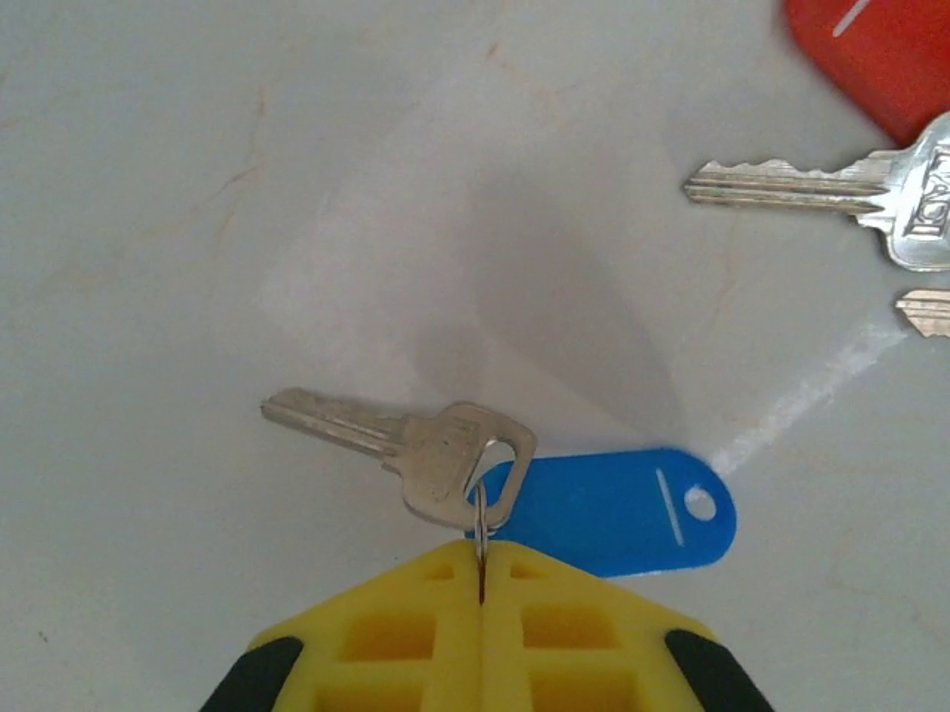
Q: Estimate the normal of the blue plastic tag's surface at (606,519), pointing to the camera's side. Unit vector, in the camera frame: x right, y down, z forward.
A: [0.00, -0.51, -0.86]
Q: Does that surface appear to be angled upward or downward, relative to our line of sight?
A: Upward
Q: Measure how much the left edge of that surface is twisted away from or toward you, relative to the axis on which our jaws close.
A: Toward me by 1 deg
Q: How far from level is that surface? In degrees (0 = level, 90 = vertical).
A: 45 deg
